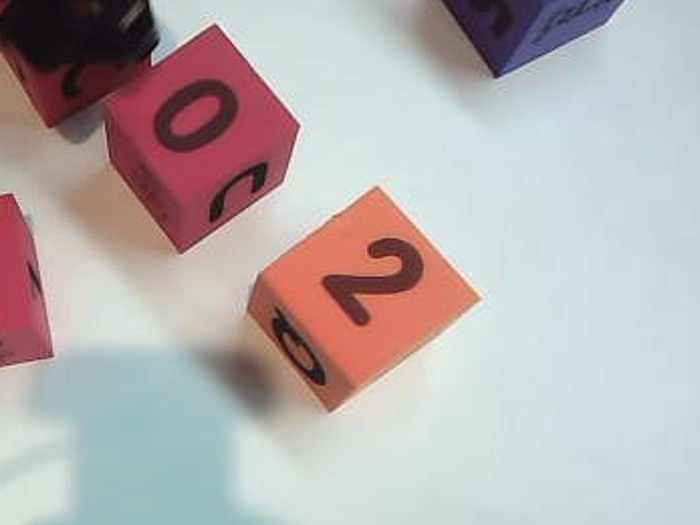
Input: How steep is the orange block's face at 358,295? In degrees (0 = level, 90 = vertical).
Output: 1 deg
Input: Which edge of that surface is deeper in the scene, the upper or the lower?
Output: Upper
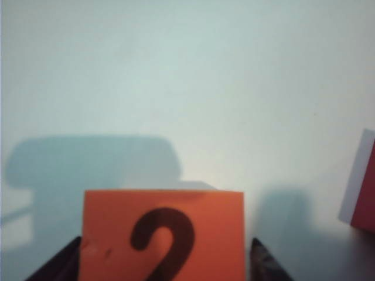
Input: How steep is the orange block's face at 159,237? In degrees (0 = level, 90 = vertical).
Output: 3 deg
